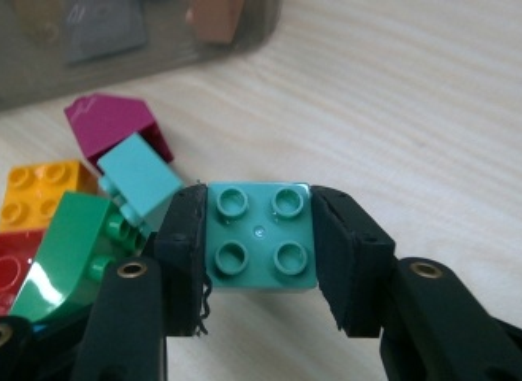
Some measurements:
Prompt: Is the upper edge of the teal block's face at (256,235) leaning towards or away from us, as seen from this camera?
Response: away

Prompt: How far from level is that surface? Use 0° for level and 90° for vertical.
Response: 4 deg

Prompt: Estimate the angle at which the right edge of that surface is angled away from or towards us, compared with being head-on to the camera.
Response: 3 deg away

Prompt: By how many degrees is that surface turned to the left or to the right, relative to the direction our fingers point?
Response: 3 deg left

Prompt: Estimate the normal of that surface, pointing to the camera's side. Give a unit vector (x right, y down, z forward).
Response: [0.06, -0.38, -0.92]

